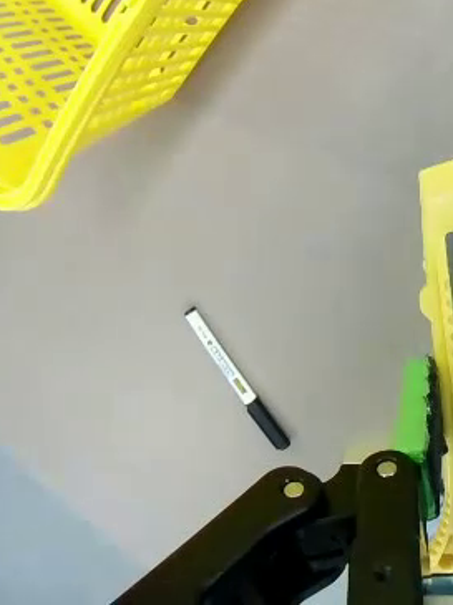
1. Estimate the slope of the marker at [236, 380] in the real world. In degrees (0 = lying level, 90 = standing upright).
3°
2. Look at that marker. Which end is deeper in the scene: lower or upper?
the lower end
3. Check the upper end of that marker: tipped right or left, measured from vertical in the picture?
left
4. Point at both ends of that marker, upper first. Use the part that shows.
[188, 309] and [286, 448]
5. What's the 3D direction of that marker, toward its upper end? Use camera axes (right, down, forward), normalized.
(-0.54, -0.84, -0.07)
